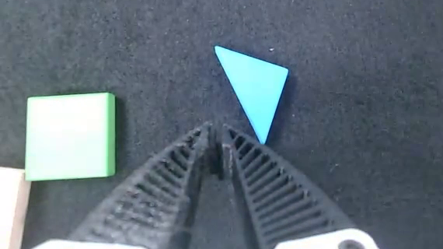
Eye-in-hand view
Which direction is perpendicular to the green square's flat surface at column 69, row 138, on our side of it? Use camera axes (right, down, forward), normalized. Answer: x=-0.09, y=-0.05, z=-1.00
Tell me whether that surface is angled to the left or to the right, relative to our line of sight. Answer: to the left
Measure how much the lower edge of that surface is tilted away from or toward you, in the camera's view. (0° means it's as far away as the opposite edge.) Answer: toward me by 1 deg
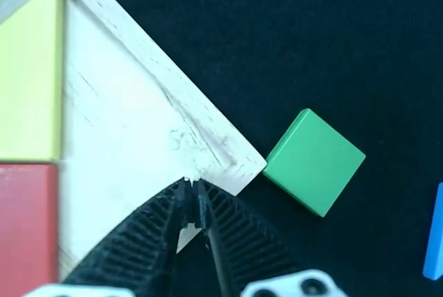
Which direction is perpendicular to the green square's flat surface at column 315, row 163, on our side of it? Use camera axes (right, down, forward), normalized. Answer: x=0.16, y=0.01, z=-0.99
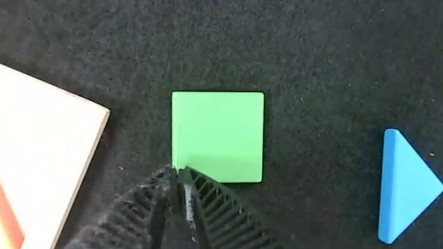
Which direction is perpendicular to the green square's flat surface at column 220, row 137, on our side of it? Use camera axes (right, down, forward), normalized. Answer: x=0.11, y=0.06, z=-0.99
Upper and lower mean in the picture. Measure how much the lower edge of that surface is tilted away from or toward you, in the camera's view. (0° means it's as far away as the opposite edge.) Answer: away from me by 6 deg
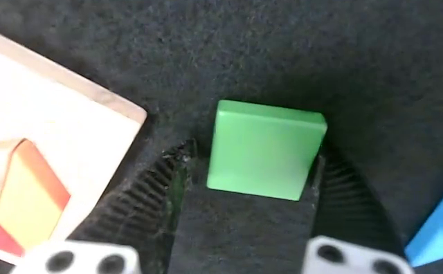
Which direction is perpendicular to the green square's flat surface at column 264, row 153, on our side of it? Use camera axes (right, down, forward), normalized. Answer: x=-0.07, y=0.59, z=-0.80
